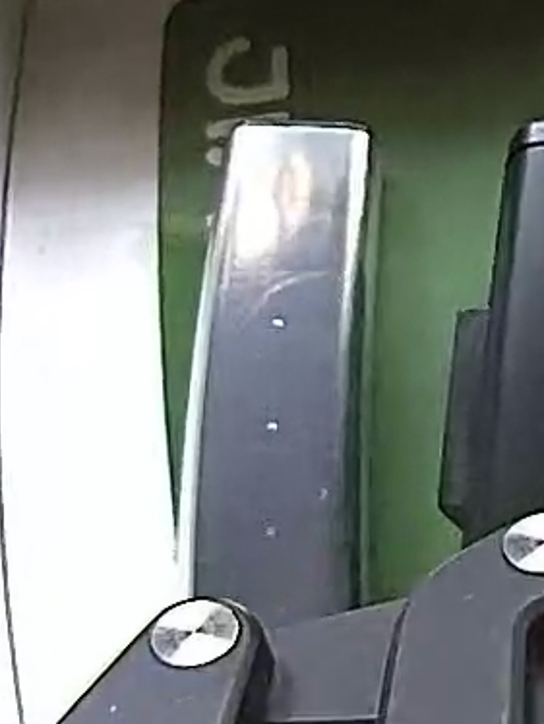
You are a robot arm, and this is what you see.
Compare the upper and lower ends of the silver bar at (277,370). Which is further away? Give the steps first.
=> Ends: lower (272,622); upper (301,119)
Axis, upper to lower (right, down, forward): [-0.09, 0.93, -0.35]
Result: upper
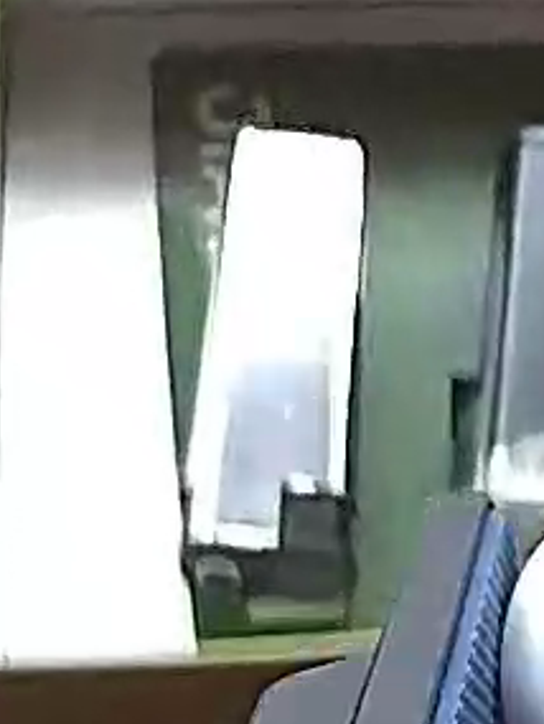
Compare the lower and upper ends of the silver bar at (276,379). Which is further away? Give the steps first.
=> Ends: lower (264,628); upper (294,130)
Axis, upper to lower (right, down, forward): [-0.06, 0.78, -0.62]
Result: upper
